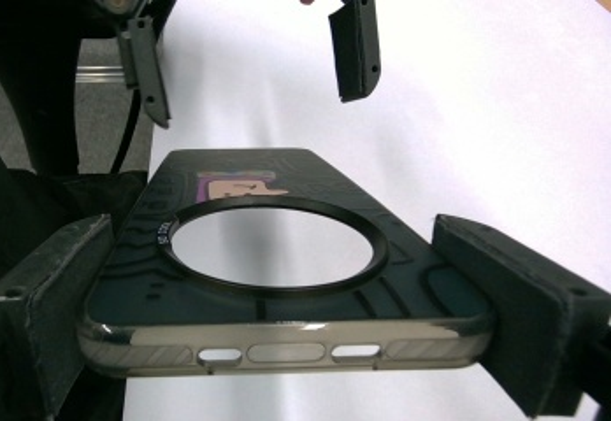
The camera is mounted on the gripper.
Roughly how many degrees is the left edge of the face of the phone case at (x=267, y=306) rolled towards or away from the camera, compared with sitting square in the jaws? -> 0 degrees.
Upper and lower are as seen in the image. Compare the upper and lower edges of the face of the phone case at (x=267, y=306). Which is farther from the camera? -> Upper.
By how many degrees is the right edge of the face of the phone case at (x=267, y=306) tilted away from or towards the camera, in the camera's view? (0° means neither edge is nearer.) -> 5 degrees away.
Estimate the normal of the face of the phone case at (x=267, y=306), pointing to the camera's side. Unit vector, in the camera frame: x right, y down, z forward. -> (0.08, -0.92, -0.38)
